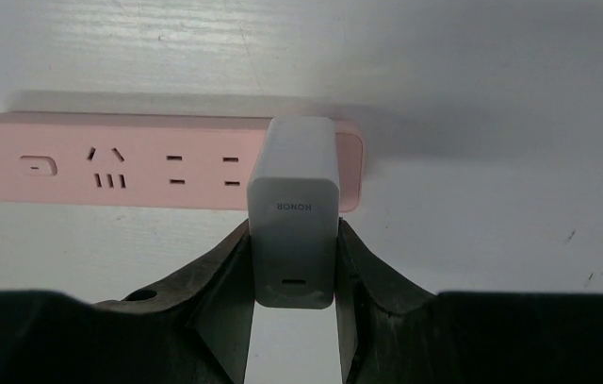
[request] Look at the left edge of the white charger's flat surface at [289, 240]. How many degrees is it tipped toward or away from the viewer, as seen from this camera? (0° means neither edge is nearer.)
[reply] 4 deg away
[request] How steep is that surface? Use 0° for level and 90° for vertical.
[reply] 1 deg
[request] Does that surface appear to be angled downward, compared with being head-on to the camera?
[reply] yes
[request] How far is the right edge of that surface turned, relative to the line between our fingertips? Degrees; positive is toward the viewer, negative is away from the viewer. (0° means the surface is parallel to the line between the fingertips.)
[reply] 0
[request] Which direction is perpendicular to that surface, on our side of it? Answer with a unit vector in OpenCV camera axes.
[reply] [-0.04, 0.39, -0.92]
